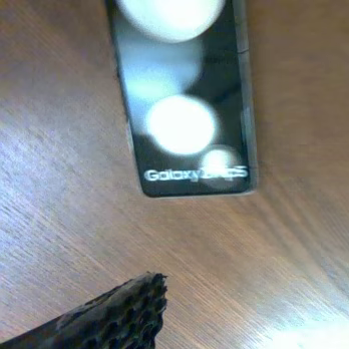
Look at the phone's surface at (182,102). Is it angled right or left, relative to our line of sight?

Left.

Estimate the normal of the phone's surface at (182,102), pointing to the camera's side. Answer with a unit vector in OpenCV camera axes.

x=-0.33, y=0.28, z=-0.90

